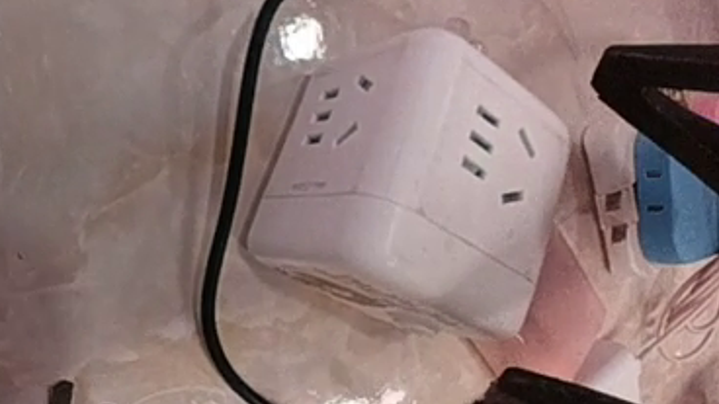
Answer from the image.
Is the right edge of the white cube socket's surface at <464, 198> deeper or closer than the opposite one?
Deeper
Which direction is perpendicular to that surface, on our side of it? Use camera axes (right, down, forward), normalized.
(0.56, -0.03, -0.83)
